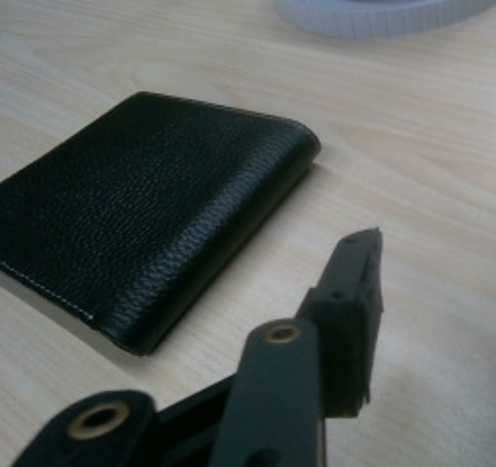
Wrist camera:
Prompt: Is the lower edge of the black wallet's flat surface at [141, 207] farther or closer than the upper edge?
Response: closer

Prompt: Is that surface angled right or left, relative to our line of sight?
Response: left

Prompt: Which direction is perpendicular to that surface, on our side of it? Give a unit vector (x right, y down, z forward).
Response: [-0.37, -0.61, -0.70]

